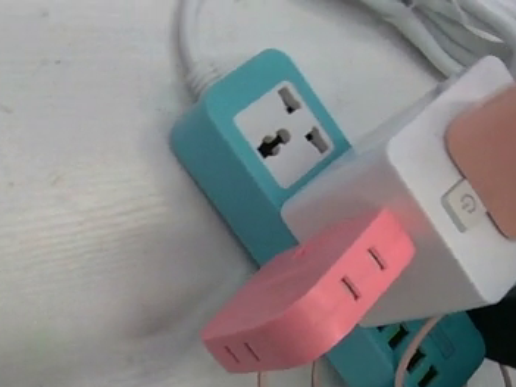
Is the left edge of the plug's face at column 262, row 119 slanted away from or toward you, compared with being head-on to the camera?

toward

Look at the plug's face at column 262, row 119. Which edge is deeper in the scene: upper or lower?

upper

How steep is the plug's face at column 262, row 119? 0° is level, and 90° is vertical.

12 degrees

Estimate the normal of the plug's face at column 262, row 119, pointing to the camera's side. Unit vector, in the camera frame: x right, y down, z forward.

x=0.45, y=-0.37, z=-0.81

